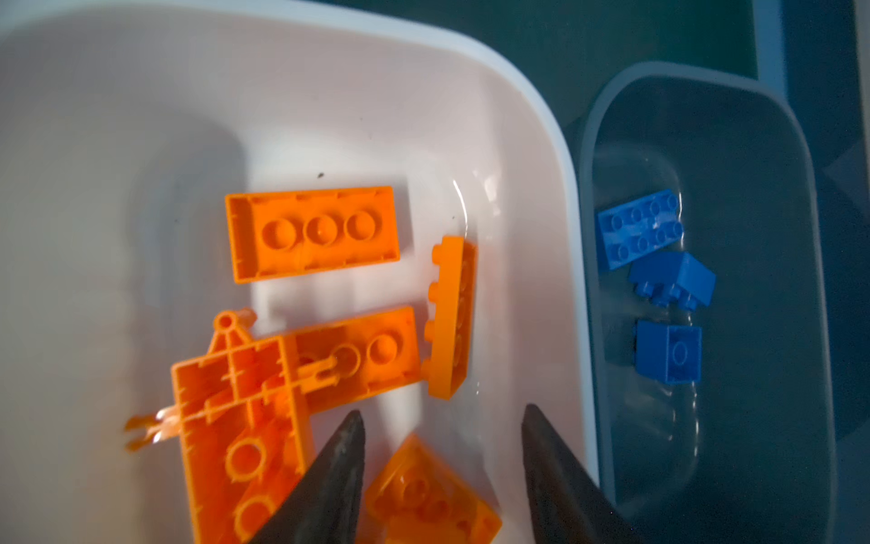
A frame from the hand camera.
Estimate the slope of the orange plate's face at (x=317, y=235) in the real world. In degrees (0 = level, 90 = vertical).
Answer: 3°
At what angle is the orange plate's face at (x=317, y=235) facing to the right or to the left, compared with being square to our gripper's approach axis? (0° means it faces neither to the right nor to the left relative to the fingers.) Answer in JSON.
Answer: {"direction": "right", "degrees": 22}
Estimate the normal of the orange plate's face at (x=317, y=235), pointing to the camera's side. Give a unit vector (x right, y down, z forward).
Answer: (0.34, 0.07, -0.94)
